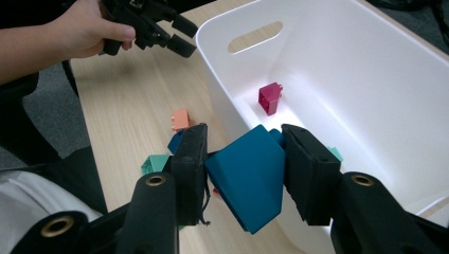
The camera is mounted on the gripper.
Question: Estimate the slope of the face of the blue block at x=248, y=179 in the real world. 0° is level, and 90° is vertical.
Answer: 22°

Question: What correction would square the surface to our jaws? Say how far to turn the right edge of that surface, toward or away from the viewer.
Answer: turn it 6° toward the viewer

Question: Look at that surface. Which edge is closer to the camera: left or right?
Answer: the left edge

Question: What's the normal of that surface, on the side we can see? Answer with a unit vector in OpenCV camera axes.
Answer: x=0.12, y=-0.17, z=-0.98

